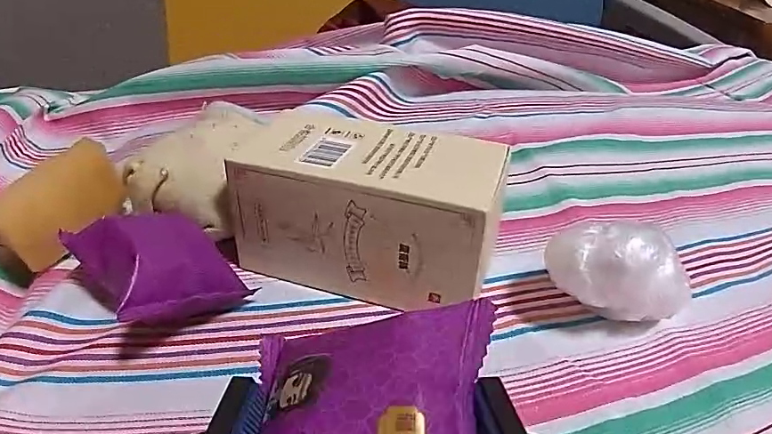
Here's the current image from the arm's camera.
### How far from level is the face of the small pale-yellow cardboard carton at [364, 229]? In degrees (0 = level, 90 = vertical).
88 deg.

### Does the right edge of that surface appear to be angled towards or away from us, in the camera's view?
Towards us.

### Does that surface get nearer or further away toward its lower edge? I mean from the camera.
Further away.

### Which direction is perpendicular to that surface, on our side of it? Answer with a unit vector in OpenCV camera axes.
[-0.31, 0.50, -0.81]

